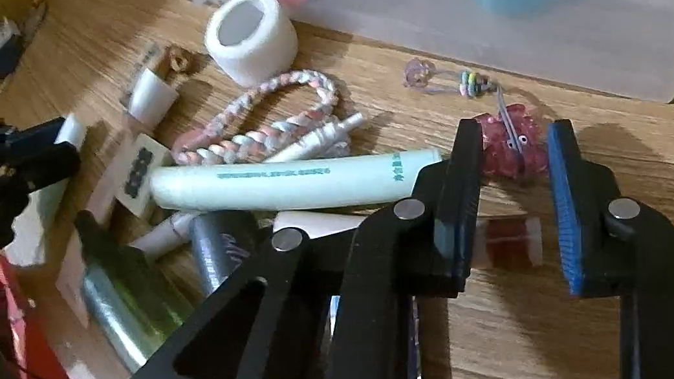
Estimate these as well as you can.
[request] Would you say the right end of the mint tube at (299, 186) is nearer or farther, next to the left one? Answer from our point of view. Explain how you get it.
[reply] Ends: right (450, 168); left (150, 189)
Axis, left to right (right, down, forward): (0.97, -0.12, -0.23)
Result: Nearer.
